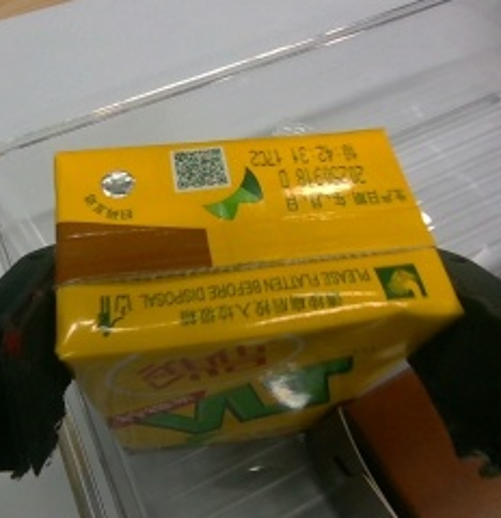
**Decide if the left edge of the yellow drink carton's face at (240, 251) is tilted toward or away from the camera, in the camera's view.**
Toward.

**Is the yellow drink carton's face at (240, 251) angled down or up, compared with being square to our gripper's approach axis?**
Up.

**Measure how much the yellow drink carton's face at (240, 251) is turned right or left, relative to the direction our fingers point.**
3 degrees right.

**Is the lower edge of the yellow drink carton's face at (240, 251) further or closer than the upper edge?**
Closer.

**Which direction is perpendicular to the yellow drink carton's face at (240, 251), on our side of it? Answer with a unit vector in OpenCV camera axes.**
[0.15, -0.43, -0.89]

